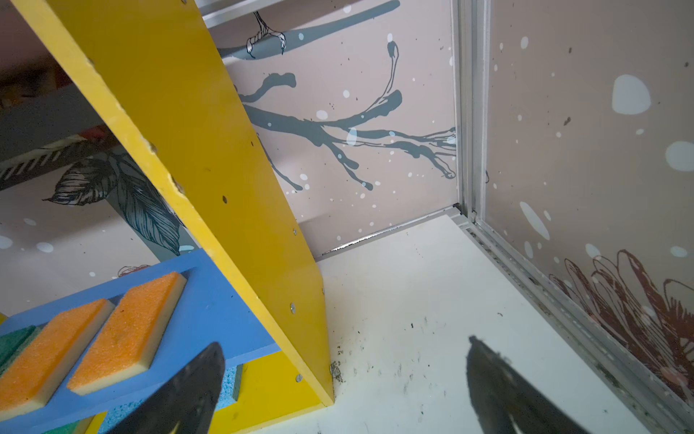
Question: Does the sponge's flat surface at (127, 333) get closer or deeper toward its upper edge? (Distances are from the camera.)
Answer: deeper

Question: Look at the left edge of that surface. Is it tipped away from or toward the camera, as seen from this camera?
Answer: away from the camera

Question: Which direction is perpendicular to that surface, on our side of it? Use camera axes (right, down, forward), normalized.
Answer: (-0.26, -0.76, -0.59)

